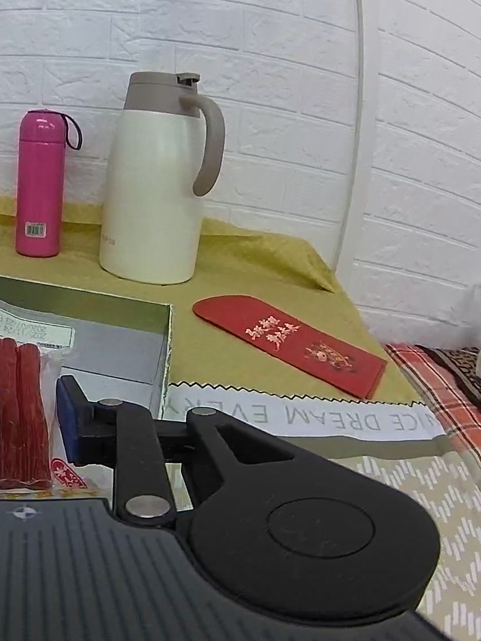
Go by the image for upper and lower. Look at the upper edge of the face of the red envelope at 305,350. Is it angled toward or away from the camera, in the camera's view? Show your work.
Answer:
Normal (right, down, forward): (0.22, -0.89, -0.40)
Result: Away.
